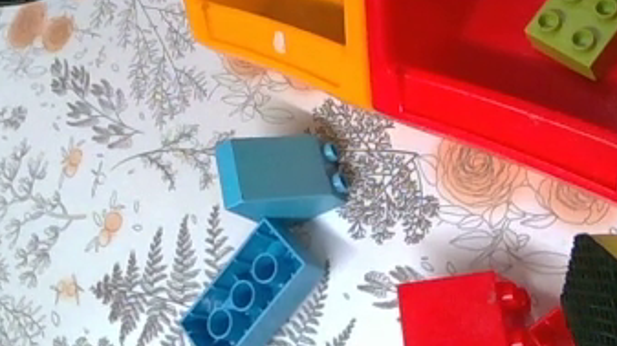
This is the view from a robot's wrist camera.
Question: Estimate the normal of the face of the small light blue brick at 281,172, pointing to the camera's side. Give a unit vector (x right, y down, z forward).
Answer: (0.33, -0.46, -0.83)

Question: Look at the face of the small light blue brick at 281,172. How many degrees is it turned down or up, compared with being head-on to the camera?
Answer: 28° up

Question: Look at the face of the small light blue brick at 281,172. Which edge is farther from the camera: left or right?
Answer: Right

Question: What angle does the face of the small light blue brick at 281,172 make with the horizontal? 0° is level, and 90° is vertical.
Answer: 49°

